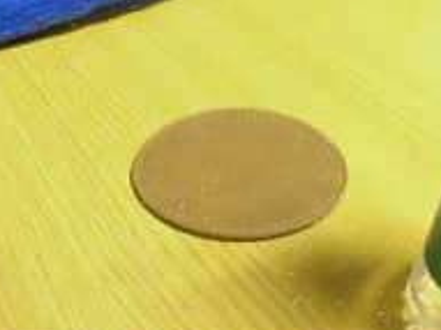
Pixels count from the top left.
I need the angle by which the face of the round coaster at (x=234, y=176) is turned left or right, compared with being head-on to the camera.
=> 6 degrees right.
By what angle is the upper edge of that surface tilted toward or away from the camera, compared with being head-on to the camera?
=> 49 degrees away.
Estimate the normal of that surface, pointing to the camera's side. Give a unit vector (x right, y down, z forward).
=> [0.06, -0.77, -0.64]
